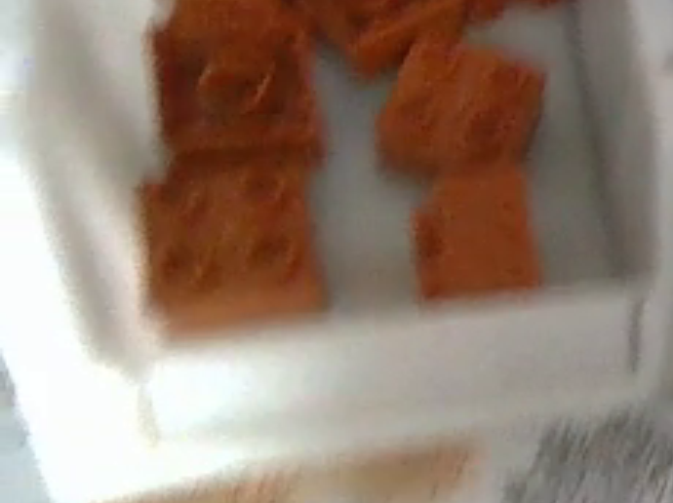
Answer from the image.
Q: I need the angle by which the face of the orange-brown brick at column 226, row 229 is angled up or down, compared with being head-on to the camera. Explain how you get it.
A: Normal (right, down, forward): (-0.04, -0.35, -0.94)
Result: up by 21 degrees
